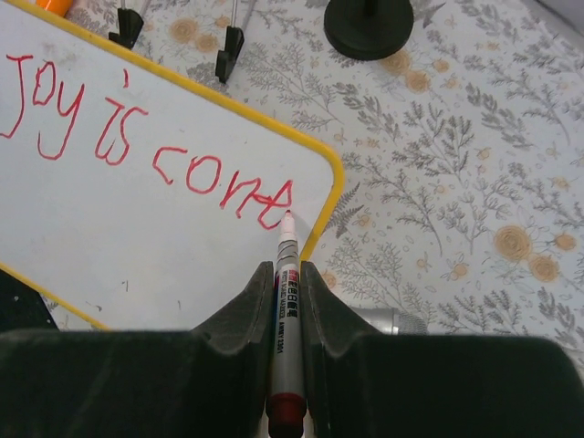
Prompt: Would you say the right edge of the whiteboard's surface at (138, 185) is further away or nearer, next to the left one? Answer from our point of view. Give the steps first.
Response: Normal (right, down, forward): (-0.27, 0.29, -0.92)
Result: nearer

